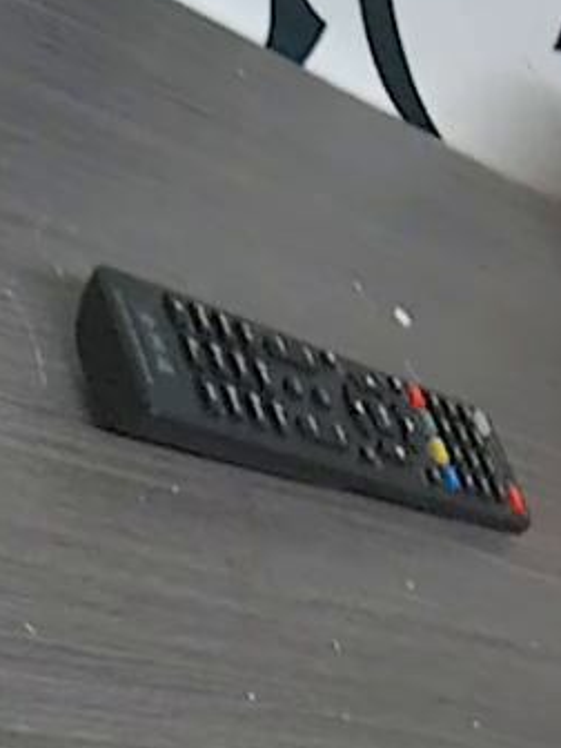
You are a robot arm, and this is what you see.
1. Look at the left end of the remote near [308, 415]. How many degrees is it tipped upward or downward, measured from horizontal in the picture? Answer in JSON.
{"direction": "up", "degrees": 18}
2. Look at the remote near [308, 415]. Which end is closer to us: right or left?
left
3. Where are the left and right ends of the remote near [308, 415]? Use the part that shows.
[73, 338] and [538, 490]
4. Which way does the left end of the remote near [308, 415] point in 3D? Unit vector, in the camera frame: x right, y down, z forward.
[-0.69, -0.21, -0.69]
